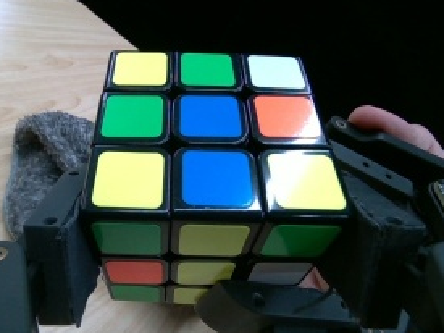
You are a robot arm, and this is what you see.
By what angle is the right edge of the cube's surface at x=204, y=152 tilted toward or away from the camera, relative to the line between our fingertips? toward by 1°
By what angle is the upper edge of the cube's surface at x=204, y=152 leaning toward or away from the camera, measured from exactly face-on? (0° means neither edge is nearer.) away by 37°
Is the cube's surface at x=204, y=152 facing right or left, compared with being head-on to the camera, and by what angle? right by 4°
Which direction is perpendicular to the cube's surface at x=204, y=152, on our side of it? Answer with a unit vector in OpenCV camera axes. x=0.10, y=-0.57, z=-0.81
